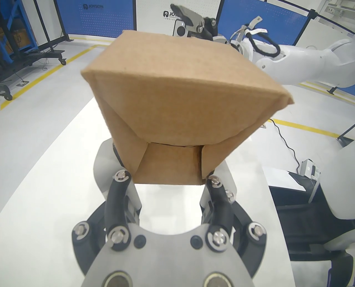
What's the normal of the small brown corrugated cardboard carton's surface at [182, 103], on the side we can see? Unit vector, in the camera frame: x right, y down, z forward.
[0.03, 0.80, -0.60]

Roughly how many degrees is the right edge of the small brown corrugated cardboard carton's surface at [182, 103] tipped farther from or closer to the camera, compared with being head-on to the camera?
4° farther.

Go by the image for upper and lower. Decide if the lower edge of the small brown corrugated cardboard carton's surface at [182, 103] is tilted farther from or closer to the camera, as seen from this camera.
Farther.

